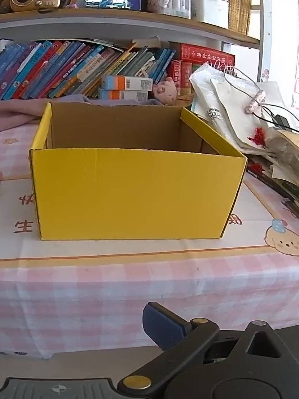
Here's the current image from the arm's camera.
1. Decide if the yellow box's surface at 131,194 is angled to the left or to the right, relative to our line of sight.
Right.
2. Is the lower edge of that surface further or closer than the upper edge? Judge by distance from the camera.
Further.
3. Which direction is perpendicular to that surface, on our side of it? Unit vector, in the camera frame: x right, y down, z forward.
(0.22, 0.56, -0.80)
